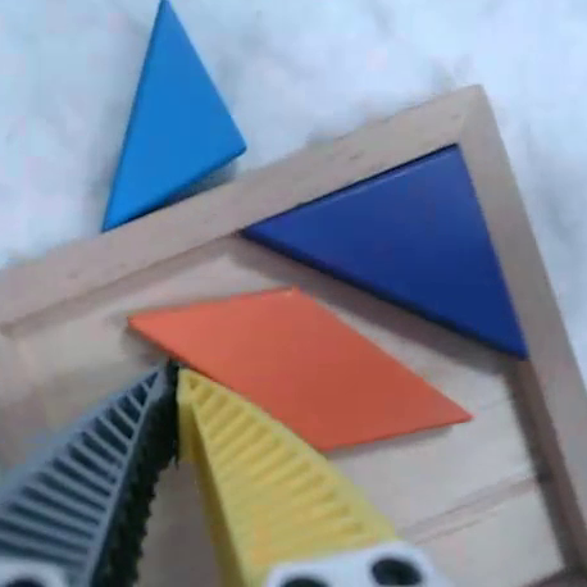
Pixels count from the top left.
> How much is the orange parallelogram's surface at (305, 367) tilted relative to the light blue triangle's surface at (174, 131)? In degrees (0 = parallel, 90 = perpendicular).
3 deg.
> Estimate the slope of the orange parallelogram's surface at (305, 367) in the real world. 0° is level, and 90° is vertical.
1 deg.
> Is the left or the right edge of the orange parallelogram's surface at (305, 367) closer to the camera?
Left.
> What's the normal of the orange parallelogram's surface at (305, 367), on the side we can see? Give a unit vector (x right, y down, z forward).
x=0.18, y=0.03, z=-0.98
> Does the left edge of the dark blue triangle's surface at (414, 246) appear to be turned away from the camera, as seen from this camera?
No.
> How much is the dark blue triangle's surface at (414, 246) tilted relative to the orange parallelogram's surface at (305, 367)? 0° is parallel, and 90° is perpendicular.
2 deg.
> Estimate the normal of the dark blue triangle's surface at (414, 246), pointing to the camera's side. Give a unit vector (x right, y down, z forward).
x=0.21, y=0.05, z=-0.98
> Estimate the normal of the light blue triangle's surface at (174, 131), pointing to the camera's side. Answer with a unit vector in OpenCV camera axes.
x=0.24, y=0.03, z=-0.97
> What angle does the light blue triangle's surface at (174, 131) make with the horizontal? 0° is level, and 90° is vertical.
2 deg.
